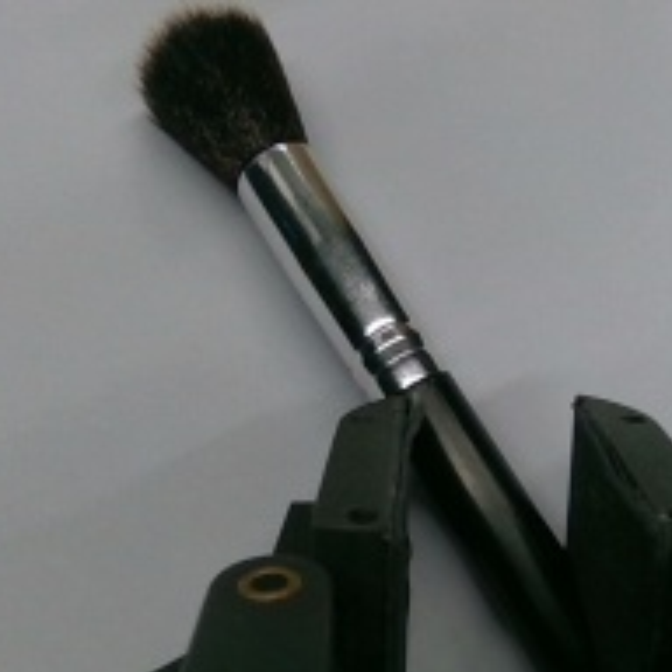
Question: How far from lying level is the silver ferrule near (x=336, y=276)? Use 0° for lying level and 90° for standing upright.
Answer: 4 degrees

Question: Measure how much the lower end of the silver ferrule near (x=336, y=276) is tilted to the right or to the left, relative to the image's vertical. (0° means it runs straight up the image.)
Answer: Right by 32 degrees

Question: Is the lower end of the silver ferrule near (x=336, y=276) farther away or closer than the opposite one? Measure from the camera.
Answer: Closer

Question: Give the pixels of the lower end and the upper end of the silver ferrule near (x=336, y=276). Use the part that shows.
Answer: (x=407, y=388) and (x=260, y=156)

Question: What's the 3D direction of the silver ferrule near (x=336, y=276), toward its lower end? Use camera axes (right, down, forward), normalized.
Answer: [0.49, 0.79, -0.37]

